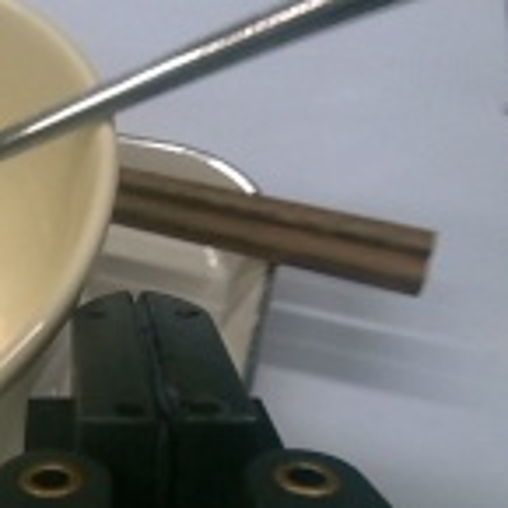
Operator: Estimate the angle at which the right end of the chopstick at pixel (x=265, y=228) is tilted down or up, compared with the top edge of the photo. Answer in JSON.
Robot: {"direction": "down", "degrees": 13}
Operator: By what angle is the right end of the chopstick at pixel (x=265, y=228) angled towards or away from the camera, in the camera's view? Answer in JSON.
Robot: {"direction": "towards", "degrees": 4}
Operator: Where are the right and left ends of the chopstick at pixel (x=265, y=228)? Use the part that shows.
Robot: (x=427, y=264) and (x=115, y=195)
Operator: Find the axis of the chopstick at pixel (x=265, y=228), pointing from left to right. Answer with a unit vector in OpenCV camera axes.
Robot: x=0.97, y=0.24, z=-0.07
